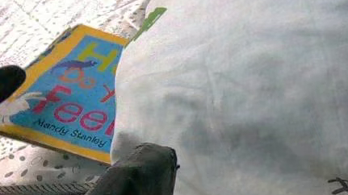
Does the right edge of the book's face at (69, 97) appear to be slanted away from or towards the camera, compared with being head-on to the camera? Towards the camera.
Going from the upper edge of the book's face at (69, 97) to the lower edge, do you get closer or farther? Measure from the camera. Closer.
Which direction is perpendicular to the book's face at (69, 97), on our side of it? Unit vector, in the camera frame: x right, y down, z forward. [-0.11, -0.63, -0.77]
